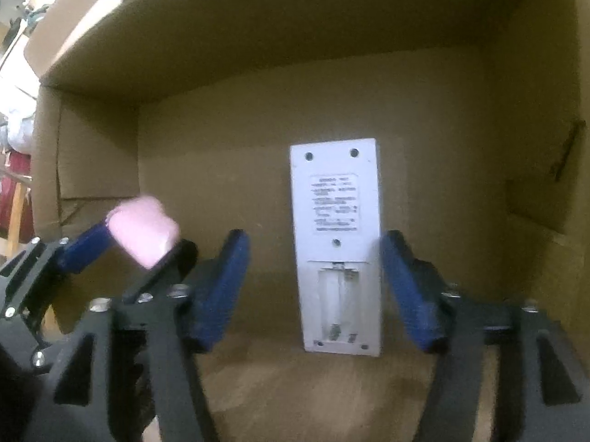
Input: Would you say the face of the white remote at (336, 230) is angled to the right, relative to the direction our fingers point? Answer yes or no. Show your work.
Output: Normal (right, down, forward): (-0.36, 0.17, -0.92)
Fingers: (0.07, -0.44, 0.89)
Result: no
